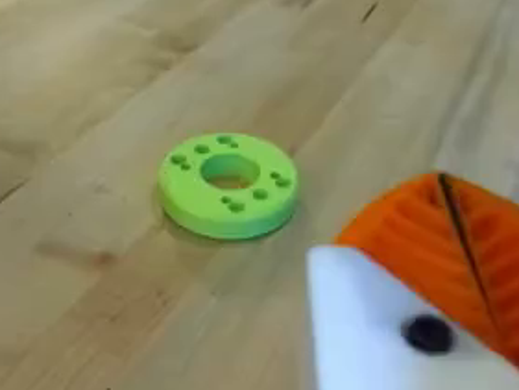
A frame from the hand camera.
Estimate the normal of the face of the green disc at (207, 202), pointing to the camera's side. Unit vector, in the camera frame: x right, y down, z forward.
[0.07, -0.76, -0.65]
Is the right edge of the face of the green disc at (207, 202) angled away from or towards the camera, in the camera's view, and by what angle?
2° away.
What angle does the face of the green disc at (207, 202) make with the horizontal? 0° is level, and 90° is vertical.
1°.
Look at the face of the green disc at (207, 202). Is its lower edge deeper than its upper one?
Nope.
